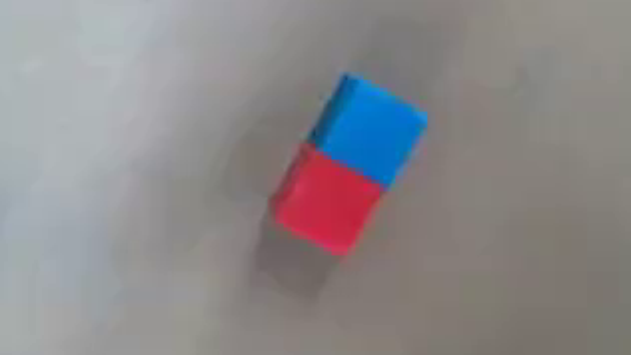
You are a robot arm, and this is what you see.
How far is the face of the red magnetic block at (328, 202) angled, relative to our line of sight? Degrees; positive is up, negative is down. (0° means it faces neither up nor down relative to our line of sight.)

-14

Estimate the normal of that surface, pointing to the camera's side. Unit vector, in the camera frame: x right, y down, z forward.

[0.11, 0.20, -0.97]

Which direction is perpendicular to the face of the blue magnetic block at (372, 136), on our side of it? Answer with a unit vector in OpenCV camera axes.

[0.13, 0.17, -0.98]

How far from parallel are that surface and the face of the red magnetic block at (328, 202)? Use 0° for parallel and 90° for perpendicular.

2 degrees

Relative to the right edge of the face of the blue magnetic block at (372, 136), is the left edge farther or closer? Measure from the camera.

Closer

